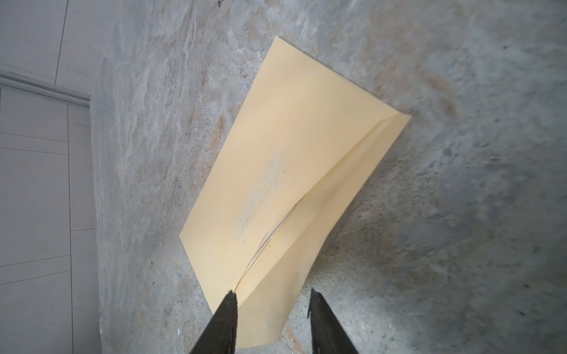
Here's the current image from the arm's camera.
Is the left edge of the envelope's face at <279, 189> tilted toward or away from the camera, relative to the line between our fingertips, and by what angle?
39 degrees away
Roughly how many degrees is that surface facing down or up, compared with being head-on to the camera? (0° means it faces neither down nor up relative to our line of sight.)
2 degrees up
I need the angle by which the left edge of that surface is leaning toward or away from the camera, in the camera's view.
37 degrees away
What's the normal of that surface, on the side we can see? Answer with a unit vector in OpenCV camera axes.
[-0.59, -0.08, -0.81]
